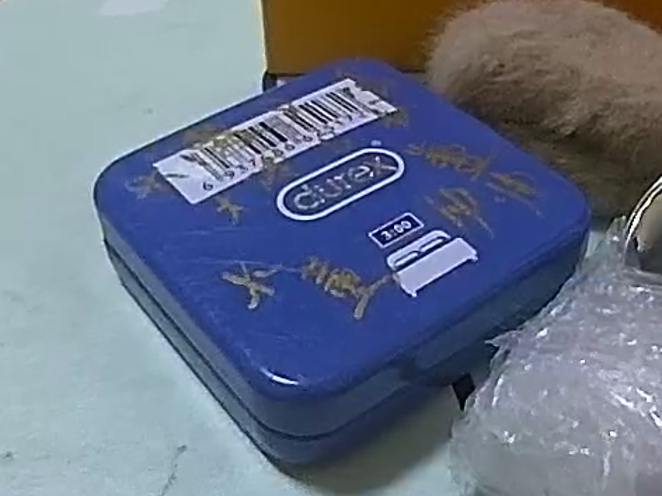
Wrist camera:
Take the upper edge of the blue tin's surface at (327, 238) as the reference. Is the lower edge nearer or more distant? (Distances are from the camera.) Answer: Nearer
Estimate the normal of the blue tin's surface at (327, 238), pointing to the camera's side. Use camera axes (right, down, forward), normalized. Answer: x=-0.04, y=-0.69, z=-0.72
